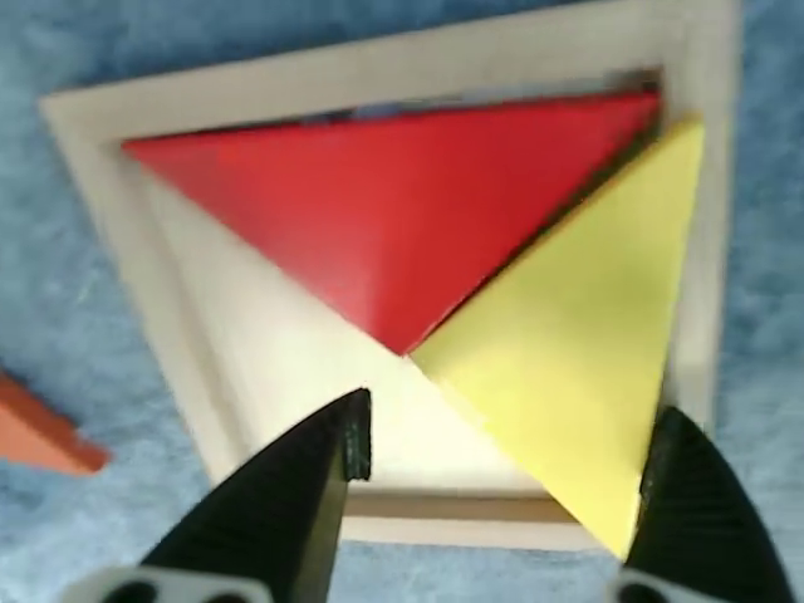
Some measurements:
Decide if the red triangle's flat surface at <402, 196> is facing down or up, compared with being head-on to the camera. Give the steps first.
Normal (right, down, forward): x=-0.20, y=0.47, z=-0.86
Result: down
